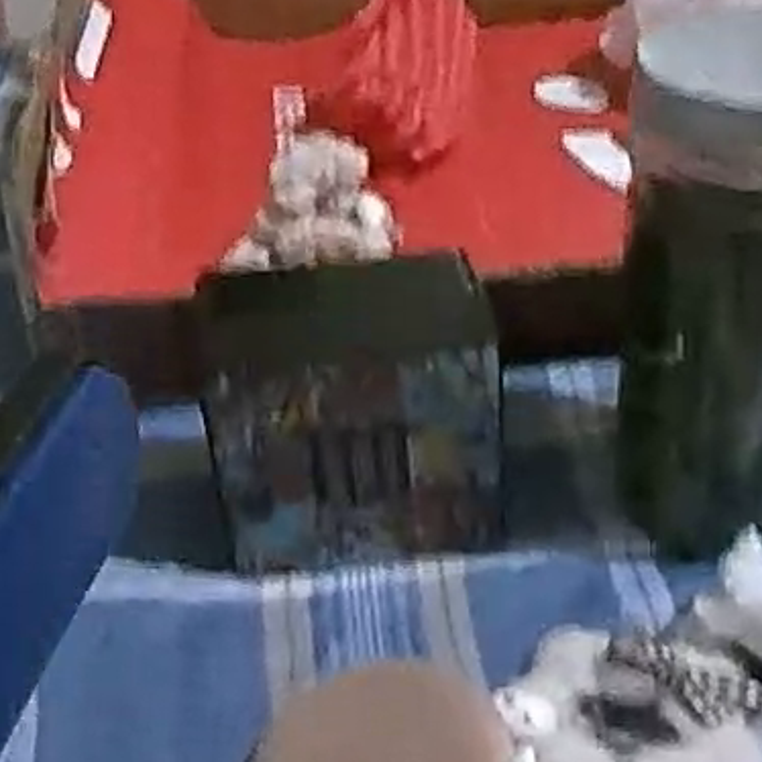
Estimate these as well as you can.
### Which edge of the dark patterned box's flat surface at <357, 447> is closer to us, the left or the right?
The left edge

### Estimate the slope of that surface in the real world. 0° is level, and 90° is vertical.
89 deg

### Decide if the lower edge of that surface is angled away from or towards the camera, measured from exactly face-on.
Away from the camera

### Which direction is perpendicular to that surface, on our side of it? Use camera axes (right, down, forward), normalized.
(0.15, 0.60, -0.79)

